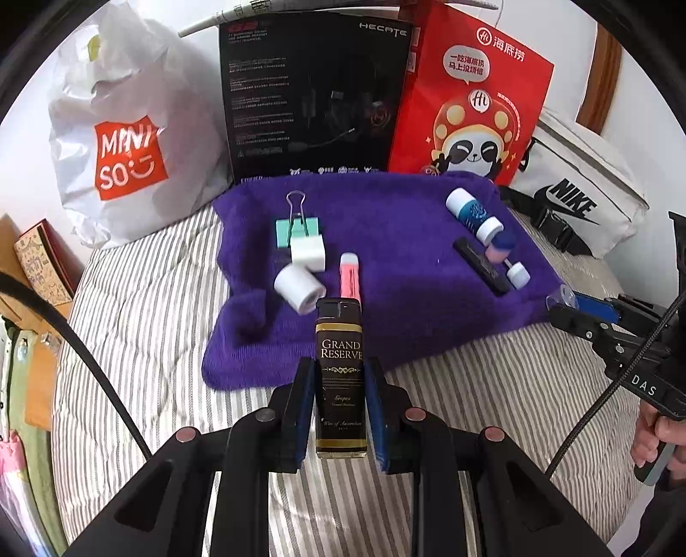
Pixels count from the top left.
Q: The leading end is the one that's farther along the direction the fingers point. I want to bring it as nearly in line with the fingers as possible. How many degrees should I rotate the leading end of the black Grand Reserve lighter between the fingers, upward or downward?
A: turn it 47° down
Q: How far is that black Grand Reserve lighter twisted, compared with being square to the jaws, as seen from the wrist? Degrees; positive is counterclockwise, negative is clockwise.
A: 2
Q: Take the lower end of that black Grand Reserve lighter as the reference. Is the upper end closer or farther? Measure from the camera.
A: farther
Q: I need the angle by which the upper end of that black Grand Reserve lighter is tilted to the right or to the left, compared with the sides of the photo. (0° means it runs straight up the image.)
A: 2° left
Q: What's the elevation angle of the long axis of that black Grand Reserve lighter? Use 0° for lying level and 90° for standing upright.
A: 6°
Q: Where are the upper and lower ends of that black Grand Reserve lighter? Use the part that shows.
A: x=338, y=298 and x=342, y=458
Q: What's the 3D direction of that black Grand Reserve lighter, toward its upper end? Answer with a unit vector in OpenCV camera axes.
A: (-0.04, -0.85, 0.53)
